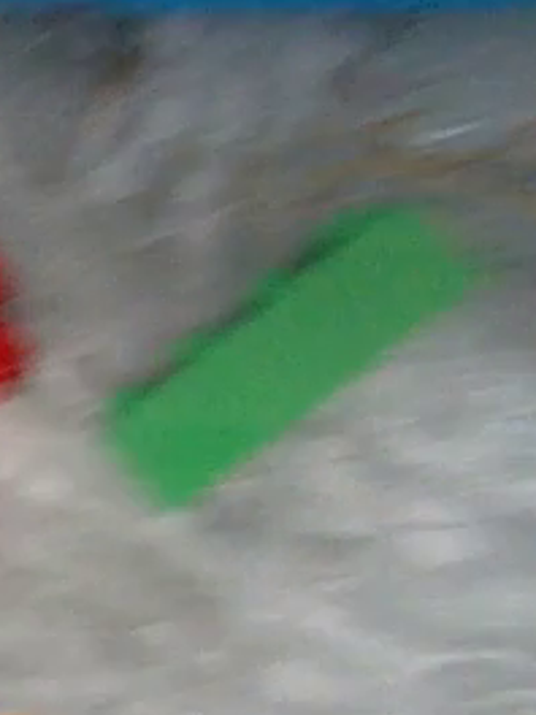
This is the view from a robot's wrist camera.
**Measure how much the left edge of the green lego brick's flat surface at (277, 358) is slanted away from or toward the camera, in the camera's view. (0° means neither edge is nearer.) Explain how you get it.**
Normal (right, down, forward): (0.09, -0.11, -0.99)
Result: toward by 6°

